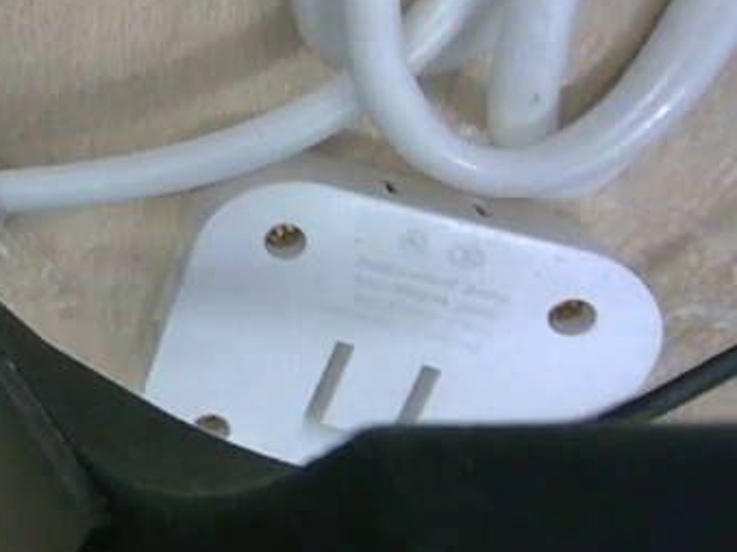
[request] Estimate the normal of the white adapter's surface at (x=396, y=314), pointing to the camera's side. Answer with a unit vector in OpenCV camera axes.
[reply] (0.17, 0.43, -0.88)
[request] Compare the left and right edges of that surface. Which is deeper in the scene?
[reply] right
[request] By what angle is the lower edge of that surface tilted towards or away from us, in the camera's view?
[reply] away by 28°
